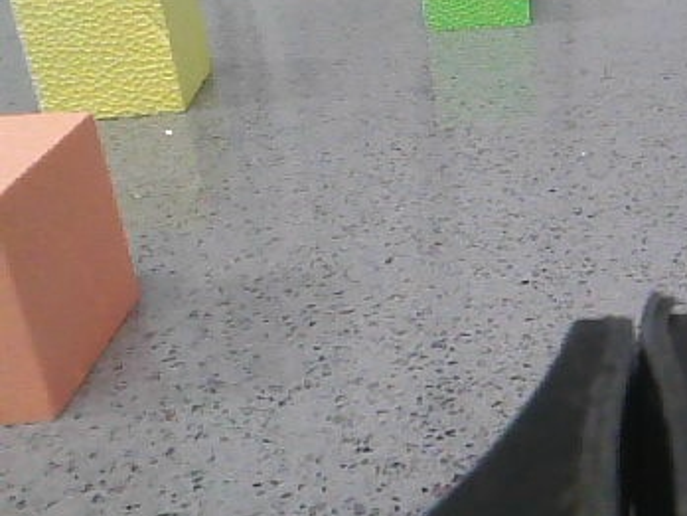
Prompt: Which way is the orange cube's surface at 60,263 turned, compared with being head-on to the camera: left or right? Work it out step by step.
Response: Normal (right, down, forward): [0.97, -0.05, -0.22]
Result: Right

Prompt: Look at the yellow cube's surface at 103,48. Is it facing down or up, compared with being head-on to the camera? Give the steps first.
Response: Normal (right, down, forward): [-0.05, 0.49, -0.87]
Result: Down

